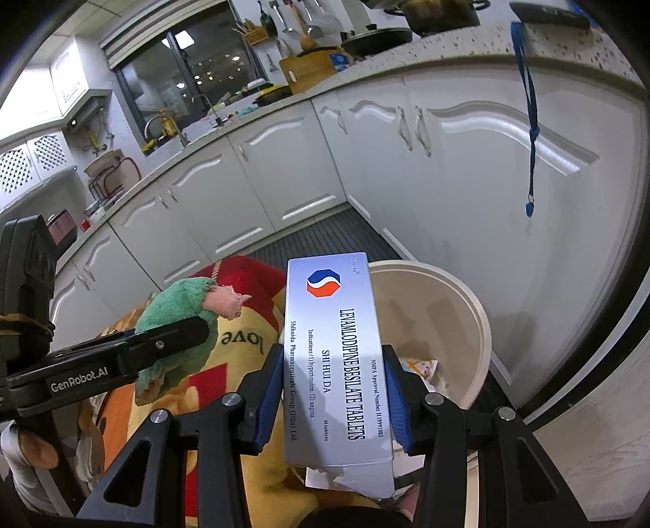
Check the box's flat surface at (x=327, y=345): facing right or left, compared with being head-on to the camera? left
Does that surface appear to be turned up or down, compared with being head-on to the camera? up
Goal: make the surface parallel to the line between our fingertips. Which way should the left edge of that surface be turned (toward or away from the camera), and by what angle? turn it 11 deg toward the camera
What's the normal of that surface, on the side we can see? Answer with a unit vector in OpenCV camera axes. [-0.19, -0.62, -0.76]
